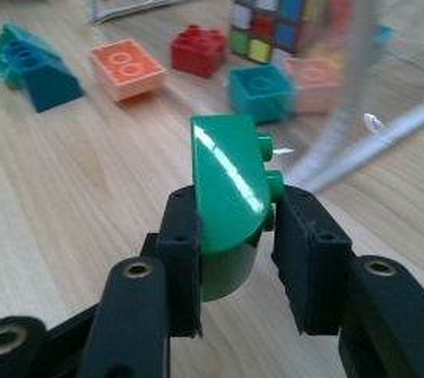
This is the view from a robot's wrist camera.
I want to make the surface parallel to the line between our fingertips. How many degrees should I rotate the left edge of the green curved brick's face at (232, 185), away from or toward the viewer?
Turn it toward the viewer by 1 degree
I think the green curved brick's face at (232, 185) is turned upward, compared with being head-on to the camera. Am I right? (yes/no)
Yes
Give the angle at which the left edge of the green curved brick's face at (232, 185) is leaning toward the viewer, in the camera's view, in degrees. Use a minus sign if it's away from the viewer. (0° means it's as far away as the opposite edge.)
3
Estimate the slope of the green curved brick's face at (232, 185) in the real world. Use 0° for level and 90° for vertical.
9 degrees
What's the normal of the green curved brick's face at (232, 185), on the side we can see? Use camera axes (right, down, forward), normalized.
(0.00, -0.51, -0.86)
